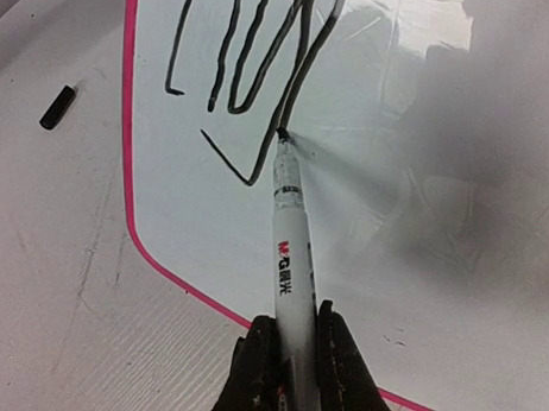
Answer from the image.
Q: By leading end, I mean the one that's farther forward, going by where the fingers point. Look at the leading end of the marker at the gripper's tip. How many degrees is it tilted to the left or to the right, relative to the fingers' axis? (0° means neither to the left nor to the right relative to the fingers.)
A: Left by 3 degrees
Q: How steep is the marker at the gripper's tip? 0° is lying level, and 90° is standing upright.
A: 21 degrees
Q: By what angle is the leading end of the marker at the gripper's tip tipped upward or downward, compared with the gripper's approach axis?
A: Up by 13 degrees
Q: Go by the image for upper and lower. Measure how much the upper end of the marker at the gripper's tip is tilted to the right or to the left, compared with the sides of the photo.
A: Left by 4 degrees
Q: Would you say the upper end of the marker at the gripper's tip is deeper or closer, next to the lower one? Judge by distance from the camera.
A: Deeper
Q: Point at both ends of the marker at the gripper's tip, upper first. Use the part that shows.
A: (284, 128) and (303, 410)
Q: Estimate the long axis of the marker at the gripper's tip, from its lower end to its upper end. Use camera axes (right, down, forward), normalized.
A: [-0.02, -0.77, 0.64]
